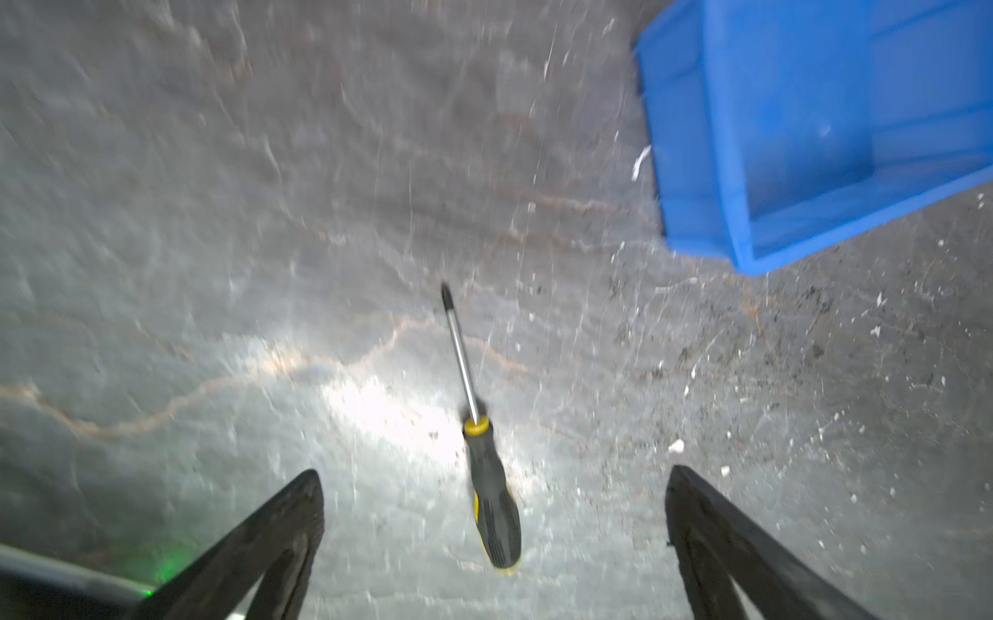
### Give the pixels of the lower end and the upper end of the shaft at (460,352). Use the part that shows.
(477,424) and (443,283)

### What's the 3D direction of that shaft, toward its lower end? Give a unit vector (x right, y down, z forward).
x=0.22, y=0.95, z=0.20

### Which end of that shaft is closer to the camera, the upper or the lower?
Upper.

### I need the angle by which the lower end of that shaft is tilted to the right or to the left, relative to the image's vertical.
14° right.

